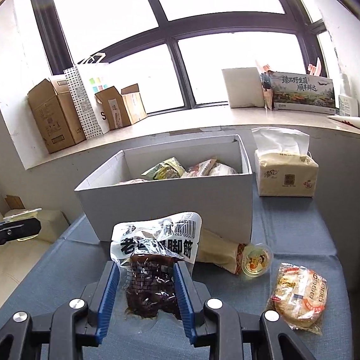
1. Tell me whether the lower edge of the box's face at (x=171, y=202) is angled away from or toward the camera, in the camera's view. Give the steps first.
Normal (right, down, forward): (-0.18, 0.45, -0.87)
Result: Away
